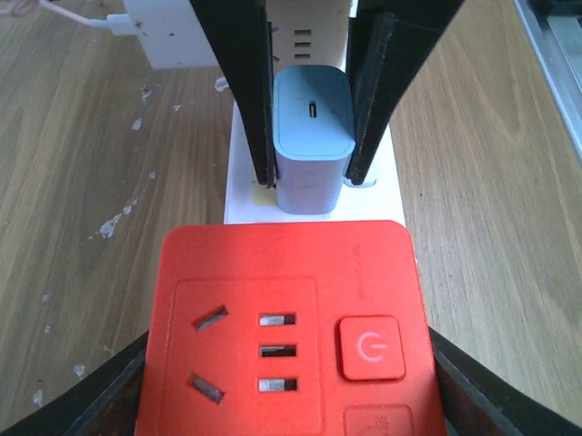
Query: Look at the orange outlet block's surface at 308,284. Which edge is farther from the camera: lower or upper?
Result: the upper edge
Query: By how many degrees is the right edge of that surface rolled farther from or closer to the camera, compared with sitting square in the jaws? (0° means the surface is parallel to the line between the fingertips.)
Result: 0 deg
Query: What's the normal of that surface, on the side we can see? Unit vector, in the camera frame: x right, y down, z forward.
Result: [-0.01, -0.42, -0.91]
